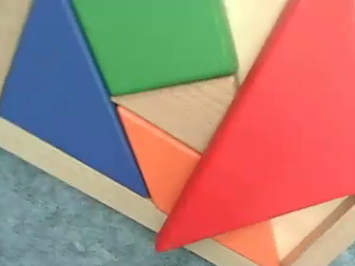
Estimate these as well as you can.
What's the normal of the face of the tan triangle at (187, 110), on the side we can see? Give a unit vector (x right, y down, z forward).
(-0.19, 0.43, -0.88)
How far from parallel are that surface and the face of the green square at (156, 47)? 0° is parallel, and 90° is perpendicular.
3 degrees
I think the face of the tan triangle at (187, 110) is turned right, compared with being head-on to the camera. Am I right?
no
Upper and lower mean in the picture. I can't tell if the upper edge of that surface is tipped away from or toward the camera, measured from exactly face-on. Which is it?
toward
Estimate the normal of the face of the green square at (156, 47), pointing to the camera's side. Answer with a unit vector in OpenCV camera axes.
(-0.24, 0.41, -0.88)
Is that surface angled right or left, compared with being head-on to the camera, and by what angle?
left by 17 degrees
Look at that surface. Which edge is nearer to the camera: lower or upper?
upper
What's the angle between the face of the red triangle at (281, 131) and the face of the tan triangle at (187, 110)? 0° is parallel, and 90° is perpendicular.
5 degrees
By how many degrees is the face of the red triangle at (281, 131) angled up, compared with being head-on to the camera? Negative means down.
-22
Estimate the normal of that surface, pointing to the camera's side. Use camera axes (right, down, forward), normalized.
(-0.12, 0.39, -0.91)
